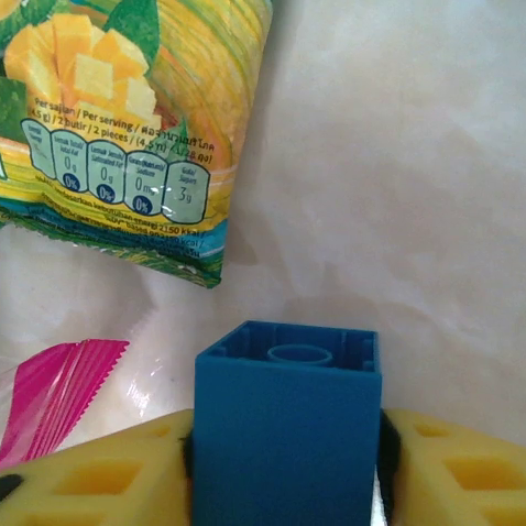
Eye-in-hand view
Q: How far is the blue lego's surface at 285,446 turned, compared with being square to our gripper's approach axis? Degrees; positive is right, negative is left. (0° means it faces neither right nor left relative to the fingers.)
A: -8
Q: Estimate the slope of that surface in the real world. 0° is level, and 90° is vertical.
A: 3°
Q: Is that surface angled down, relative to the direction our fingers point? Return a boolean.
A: false
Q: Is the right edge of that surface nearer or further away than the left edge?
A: nearer
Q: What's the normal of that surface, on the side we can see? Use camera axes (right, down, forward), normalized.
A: x=-0.20, y=0.06, z=-0.98
